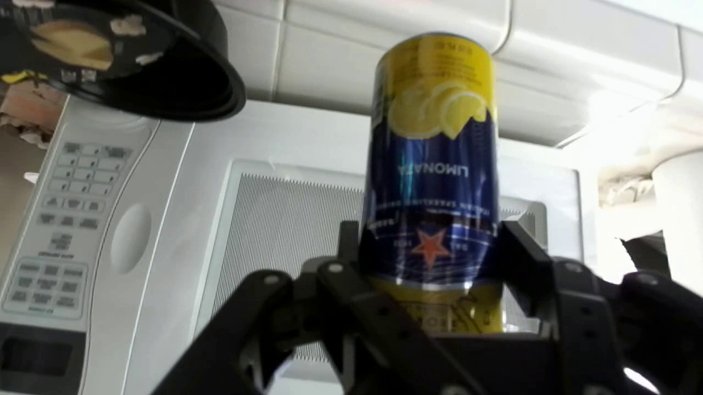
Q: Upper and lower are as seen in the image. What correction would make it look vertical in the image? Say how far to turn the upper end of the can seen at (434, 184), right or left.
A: turn it 2 degrees left
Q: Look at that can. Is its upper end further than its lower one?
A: yes
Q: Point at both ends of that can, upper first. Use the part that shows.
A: (438, 31) and (429, 333)
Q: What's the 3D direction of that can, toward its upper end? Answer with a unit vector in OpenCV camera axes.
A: x=0.10, y=-0.94, z=0.34
